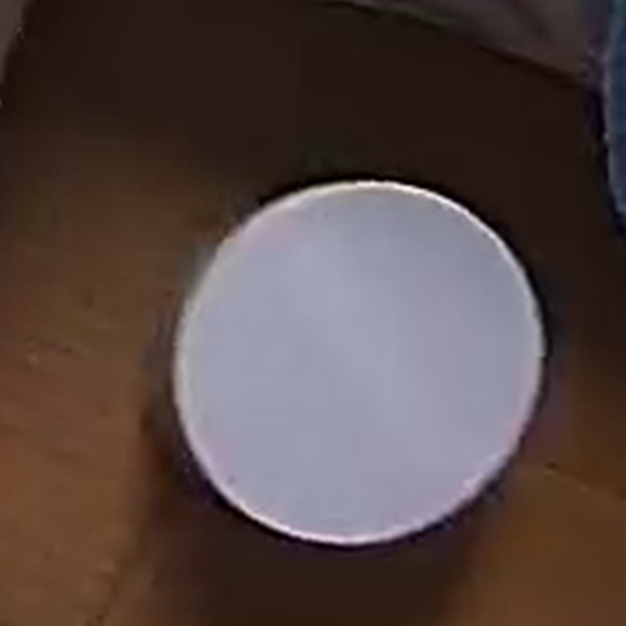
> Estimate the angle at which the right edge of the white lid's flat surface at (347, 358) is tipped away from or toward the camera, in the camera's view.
12° away
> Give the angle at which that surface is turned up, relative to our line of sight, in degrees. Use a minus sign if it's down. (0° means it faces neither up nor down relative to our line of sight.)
-2
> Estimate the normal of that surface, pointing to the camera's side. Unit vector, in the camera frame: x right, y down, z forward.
[0.19, 0.01, -0.98]
